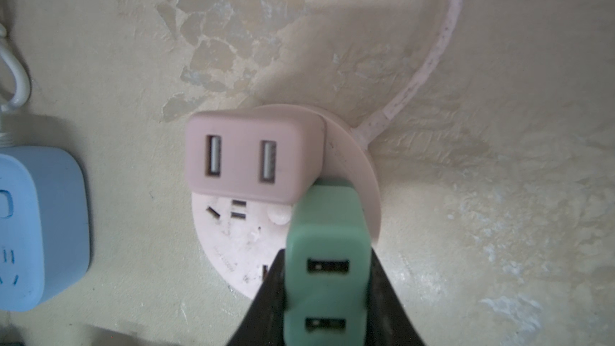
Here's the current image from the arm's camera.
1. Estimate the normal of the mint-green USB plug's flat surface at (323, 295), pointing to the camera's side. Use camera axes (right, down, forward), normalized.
(-0.07, 0.29, -0.96)
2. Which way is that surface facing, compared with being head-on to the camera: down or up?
down
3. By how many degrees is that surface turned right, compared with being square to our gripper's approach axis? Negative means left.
-1
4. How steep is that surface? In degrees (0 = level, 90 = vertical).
9 degrees
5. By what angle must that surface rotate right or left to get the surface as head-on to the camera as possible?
0 degrees
